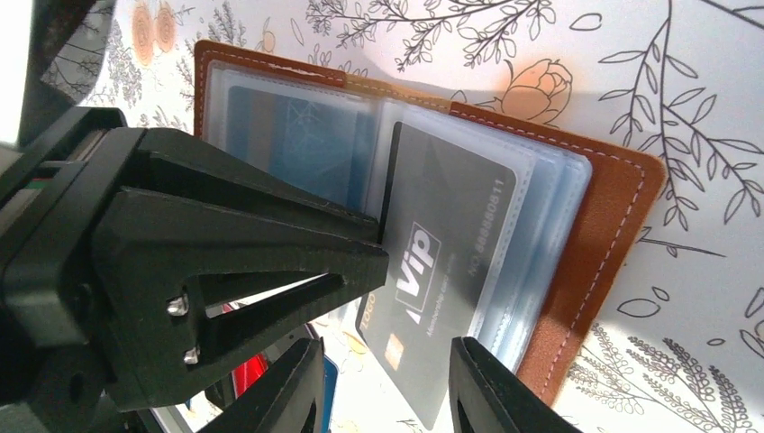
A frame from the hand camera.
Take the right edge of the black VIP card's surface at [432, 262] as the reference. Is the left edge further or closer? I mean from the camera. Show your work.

Normal (right, down, forward): (-0.78, 0.08, -0.62)
Result: further

